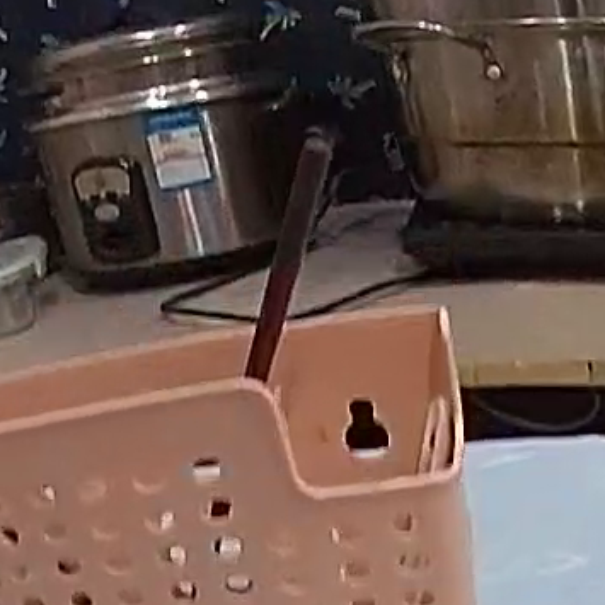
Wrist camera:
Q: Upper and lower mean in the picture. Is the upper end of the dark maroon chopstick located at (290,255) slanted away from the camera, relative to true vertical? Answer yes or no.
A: No.
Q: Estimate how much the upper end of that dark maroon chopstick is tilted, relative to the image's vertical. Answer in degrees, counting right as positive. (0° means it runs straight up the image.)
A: 16
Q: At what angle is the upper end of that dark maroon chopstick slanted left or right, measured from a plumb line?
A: Right by 26°.
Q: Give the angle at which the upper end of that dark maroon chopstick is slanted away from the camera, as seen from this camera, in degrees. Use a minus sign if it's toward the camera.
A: -18
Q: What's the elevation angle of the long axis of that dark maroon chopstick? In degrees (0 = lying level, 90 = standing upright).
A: 63°.
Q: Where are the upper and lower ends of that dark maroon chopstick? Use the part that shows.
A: (326,131) and (254,381)
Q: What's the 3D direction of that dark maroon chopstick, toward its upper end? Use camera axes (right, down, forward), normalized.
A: x=0.26, y=-0.90, z=-0.35
